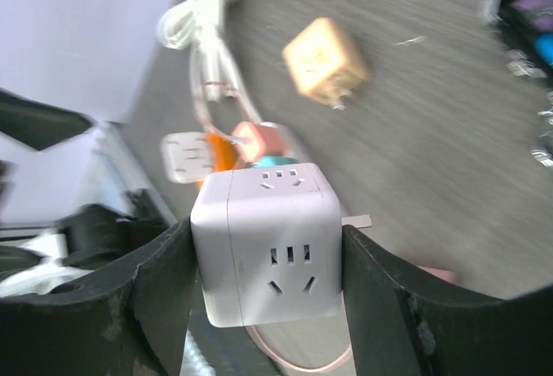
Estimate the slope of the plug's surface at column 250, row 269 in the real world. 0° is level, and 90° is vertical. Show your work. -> Normal (right, down, forward): (0.01, 0.28, -0.96)
Up: (-0.63, -0.05, -0.78)
Result: 43°
